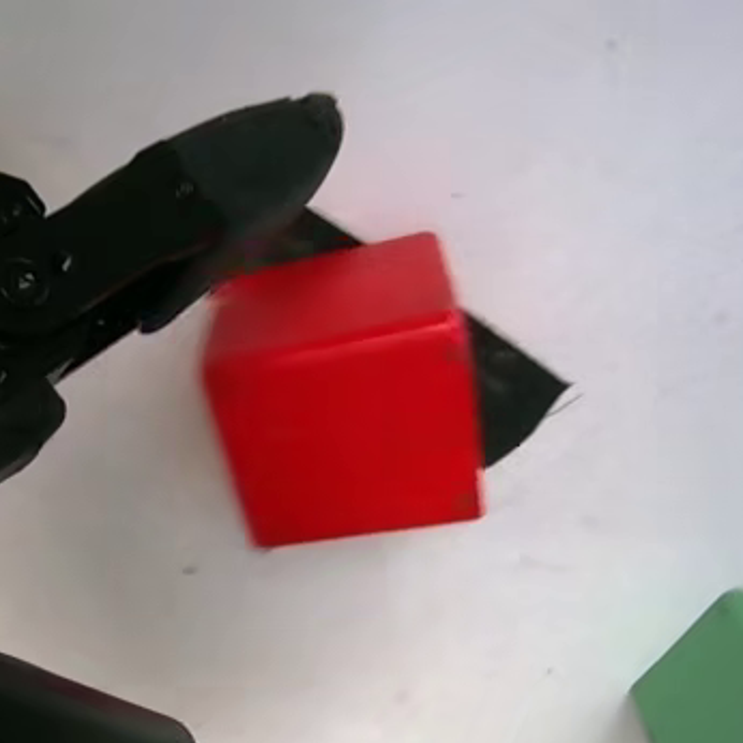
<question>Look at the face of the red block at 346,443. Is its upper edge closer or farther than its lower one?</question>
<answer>Closer</answer>
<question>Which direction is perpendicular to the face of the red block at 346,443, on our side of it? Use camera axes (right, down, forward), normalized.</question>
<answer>x=0.01, y=0.52, z=-0.86</answer>
